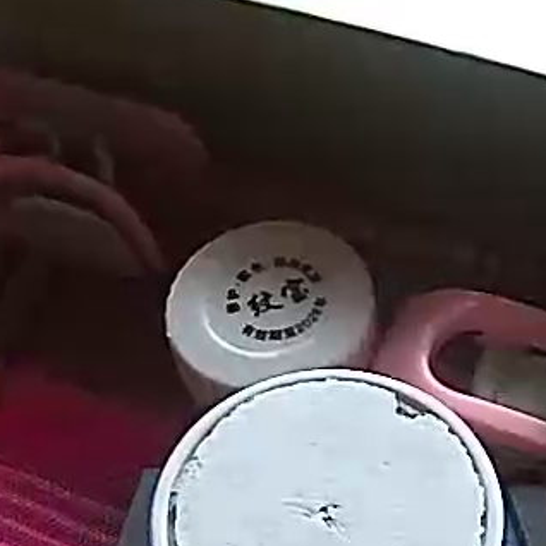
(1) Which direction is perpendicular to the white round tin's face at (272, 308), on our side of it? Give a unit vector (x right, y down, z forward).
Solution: x=-0.15, y=-0.62, z=-0.77
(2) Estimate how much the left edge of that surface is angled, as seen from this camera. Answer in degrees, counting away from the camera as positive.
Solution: 11
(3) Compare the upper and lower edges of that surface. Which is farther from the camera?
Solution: upper
